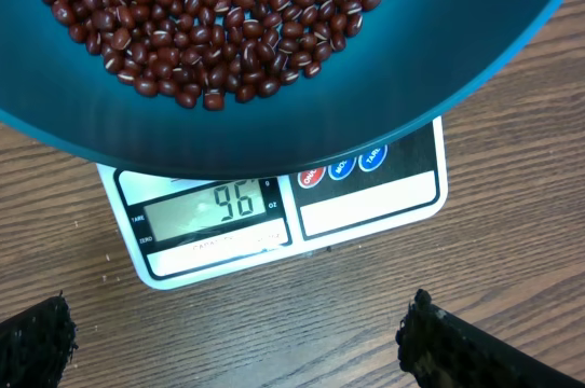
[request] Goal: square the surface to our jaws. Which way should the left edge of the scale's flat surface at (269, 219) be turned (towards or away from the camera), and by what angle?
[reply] Turn it away from the camera by 5 deg
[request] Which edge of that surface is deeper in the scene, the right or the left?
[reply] Right
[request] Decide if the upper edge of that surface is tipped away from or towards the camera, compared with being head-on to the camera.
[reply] Towards
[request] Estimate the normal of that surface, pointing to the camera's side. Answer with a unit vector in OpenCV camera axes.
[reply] (0.21, 0.23, -0.95)
